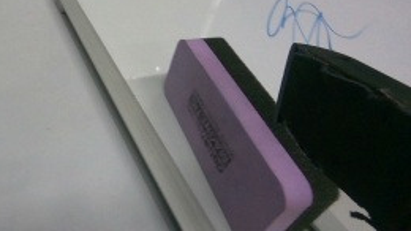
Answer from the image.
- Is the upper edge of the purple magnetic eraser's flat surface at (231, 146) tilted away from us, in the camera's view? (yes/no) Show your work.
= Normal (right, down, forward): [-0.85, 0.11, -0.52]
Result: No
